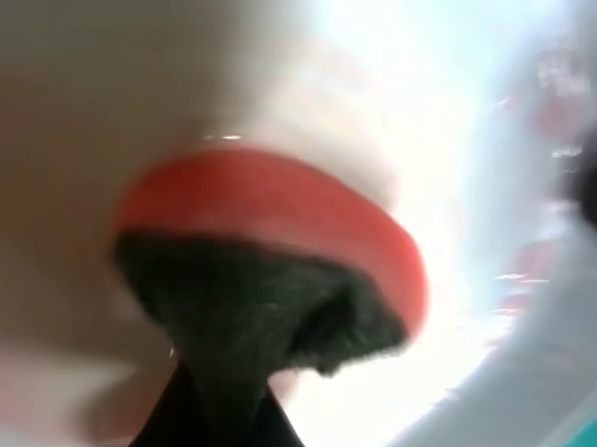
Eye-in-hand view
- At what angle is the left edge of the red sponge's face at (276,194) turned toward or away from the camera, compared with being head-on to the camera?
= 18° toward the camera
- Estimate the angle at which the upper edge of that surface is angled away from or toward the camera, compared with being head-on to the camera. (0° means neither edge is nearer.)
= 26° toward the camera
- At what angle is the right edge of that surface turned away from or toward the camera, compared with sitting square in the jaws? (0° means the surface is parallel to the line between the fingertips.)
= 10° away from the camera
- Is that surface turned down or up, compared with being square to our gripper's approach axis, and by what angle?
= 4° down
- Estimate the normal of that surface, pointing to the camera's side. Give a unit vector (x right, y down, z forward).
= (0.33, 0.48, -0.81)
